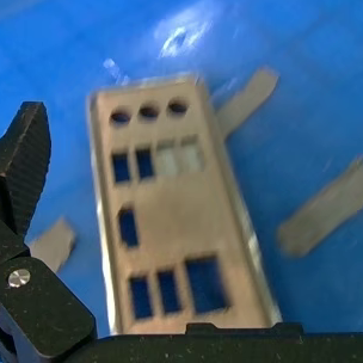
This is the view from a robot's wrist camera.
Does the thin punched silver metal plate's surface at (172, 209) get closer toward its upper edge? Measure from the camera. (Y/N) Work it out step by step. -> Normal (right, down, forward): [-0.08, -0.51, -0.86]
Result: N
